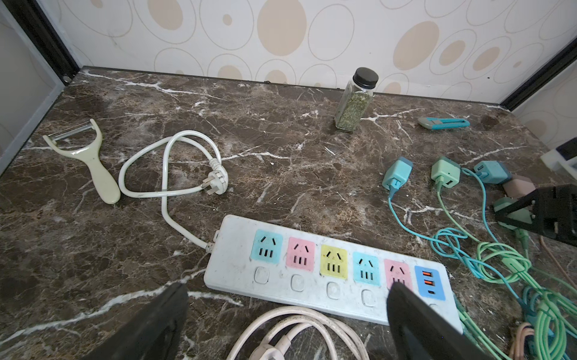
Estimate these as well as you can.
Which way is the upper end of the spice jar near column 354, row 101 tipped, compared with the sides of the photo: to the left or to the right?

To the right

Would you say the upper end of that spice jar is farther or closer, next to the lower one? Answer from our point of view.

Closer

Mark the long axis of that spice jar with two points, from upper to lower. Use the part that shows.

column 369, row 69 and column 341, row 129

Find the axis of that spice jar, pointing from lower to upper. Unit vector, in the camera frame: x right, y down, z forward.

(0.18, -0.60, -0.78)

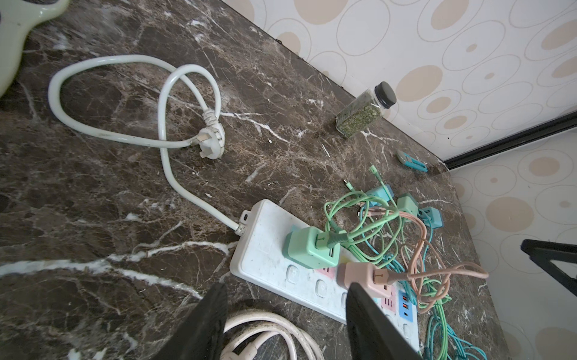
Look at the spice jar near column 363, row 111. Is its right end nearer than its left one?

Yep

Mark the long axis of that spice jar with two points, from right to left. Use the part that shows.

column 392, row 89 and column 337, row 130

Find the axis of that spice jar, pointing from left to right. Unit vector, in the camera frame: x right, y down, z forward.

(0.58, -0.36, -0.73)

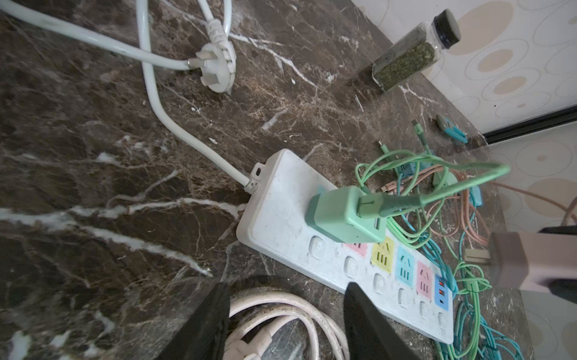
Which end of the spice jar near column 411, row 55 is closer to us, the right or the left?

The right end

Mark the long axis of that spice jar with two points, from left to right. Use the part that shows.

column 374, row 82 and column 457, row 22

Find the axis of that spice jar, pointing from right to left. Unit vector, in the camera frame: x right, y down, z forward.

(-0.55, 0.24, 0.80)

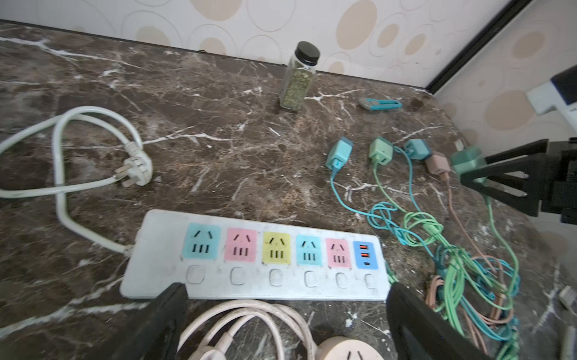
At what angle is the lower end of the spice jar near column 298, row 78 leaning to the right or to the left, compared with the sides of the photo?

19° to the left

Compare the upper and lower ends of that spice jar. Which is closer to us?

The upper end

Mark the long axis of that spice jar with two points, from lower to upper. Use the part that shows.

column 288, row 109 and column 310, row 43

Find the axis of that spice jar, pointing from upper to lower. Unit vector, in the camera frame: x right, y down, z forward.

(-0.29, 0.55, 0.79)

